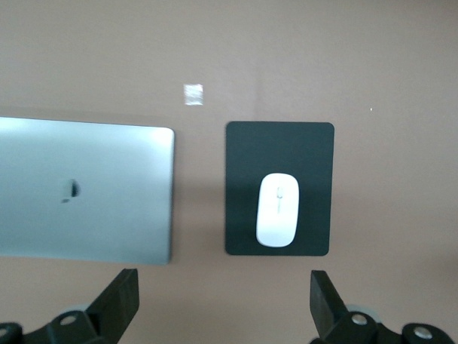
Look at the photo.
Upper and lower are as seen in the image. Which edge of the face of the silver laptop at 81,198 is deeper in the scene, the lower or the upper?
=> The lower edge.
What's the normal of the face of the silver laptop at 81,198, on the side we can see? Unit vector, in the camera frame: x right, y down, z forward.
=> (-0.05, 0.13, -0.99)
